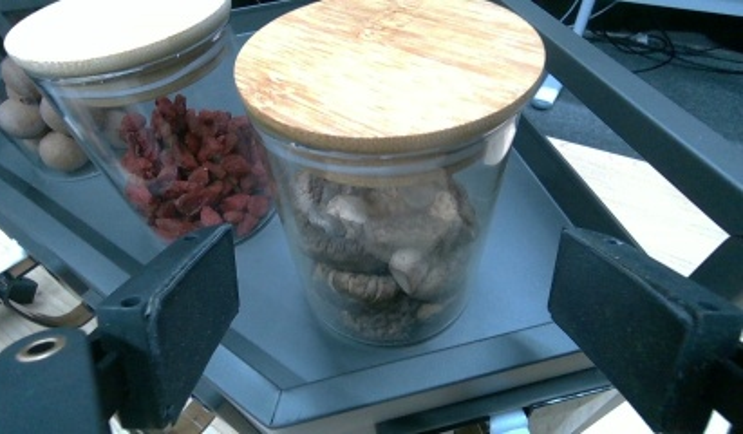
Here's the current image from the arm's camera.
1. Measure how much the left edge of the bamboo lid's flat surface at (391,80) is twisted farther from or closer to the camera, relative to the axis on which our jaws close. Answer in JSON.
{"direction": "farther", "degrees": 5}
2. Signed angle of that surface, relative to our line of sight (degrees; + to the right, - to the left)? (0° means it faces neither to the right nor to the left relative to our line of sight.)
-3
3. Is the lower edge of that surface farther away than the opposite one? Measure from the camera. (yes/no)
No
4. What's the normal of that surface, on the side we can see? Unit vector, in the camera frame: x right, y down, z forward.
(-0.05, -0.65, -0.76)
